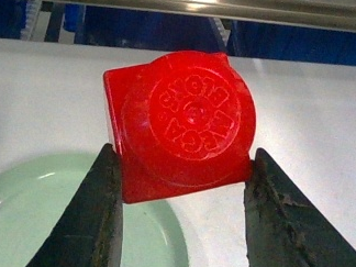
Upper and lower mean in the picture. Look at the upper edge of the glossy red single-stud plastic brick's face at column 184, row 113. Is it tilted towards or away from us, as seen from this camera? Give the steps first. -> Normal (right, down, forward): [0.16, -0.29, -0.94]
Result: Away.
